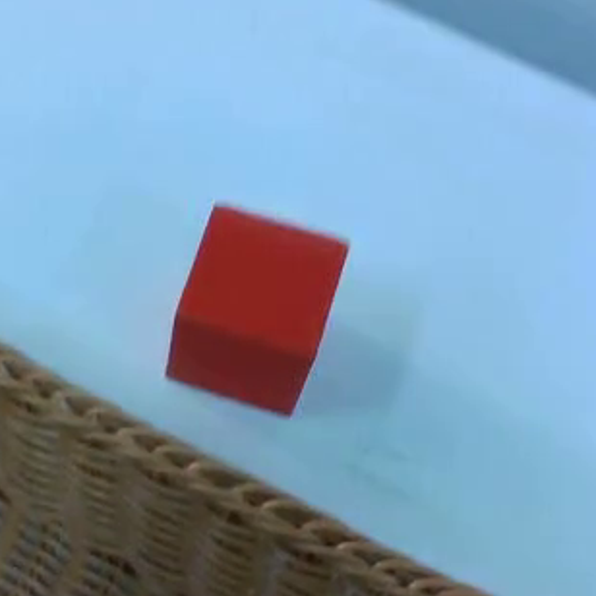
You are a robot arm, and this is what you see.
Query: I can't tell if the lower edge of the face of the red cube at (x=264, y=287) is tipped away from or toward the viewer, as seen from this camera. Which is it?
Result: Toward the viewer.
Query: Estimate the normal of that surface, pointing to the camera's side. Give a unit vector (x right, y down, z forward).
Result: [0.19, -0.46, -0.87]
